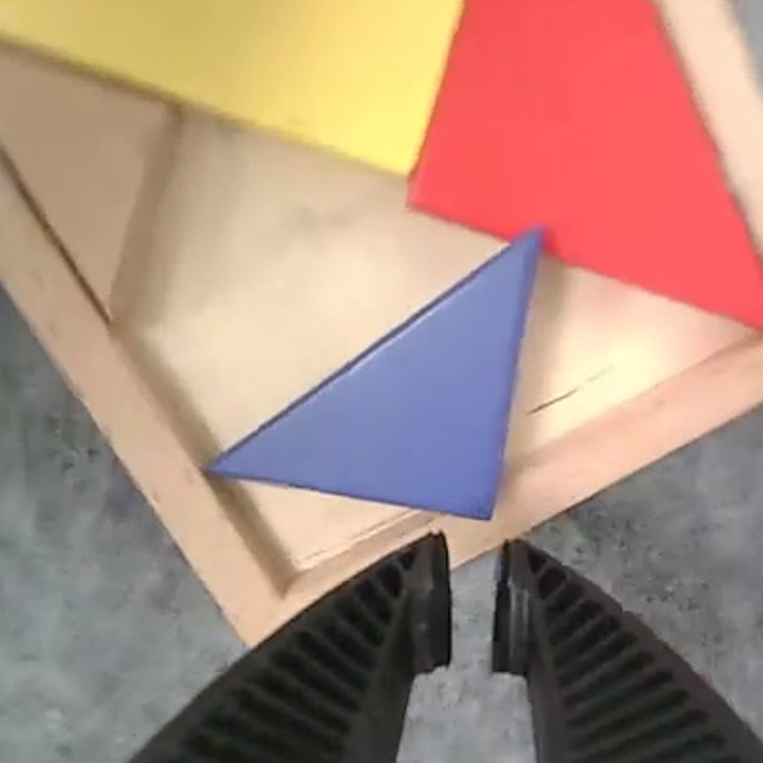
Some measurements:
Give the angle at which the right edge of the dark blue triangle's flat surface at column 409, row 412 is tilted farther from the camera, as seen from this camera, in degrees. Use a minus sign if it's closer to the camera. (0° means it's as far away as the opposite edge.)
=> 3
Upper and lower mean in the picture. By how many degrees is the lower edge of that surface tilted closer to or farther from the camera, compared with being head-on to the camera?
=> Farther from the camera by 11°.
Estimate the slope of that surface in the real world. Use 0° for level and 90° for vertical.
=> 2°.
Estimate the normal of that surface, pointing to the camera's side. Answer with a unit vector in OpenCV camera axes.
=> (0.02, 0.15, -0.99)
